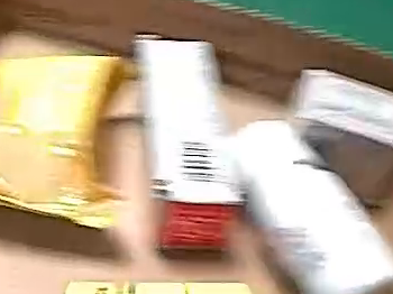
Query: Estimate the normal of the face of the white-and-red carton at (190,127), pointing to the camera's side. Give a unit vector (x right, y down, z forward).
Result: (0.17, -0.71, -0.68)
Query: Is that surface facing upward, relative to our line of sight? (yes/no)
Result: Yes.
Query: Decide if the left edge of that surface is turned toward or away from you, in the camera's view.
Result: Toward.
